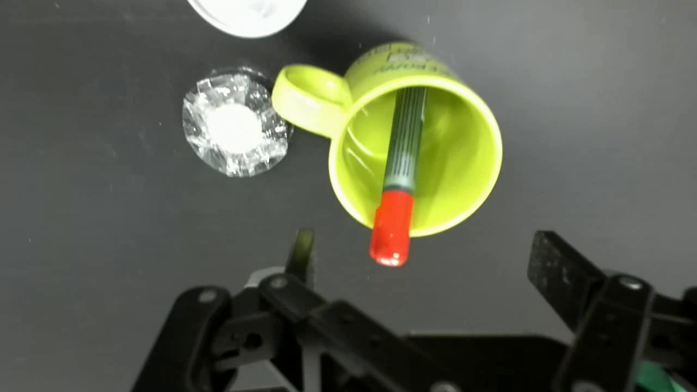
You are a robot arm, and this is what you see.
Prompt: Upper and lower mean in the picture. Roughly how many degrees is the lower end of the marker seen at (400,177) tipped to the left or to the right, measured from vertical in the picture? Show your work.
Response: Ends: lower (389,266); upper (412,86)
Result: 7 degrees to the left

